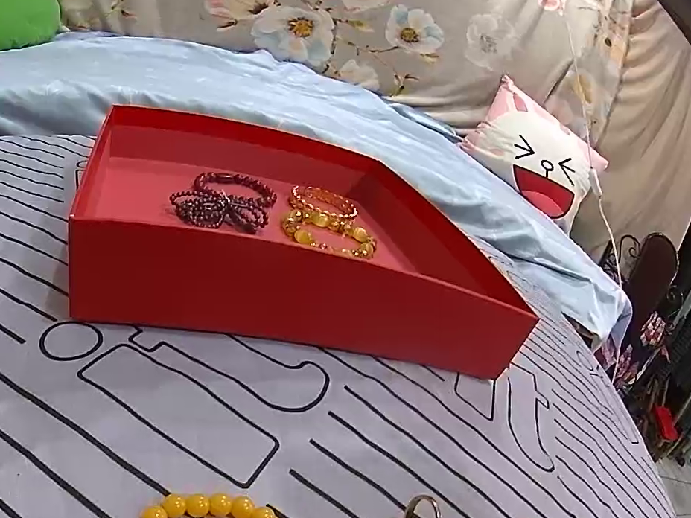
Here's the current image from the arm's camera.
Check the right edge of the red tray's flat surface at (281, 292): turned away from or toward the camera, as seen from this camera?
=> Away
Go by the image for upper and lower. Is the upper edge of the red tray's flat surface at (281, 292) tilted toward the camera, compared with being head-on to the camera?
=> Yep
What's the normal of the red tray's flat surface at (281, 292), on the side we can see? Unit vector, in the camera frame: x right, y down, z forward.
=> [0.31, 0.54, -0.79]
